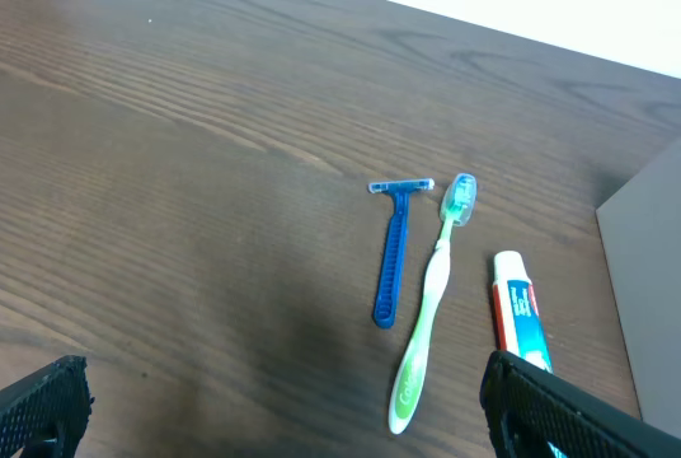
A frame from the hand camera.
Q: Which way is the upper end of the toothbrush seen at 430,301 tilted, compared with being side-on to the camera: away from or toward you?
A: Away
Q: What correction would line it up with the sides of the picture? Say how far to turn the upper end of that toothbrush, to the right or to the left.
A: Turn it 14° left
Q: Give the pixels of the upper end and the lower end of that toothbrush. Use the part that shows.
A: 462,173 and 396,434
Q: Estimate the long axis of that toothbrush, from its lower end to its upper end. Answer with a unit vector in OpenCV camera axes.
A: [0.33, -0.68, 0.66]
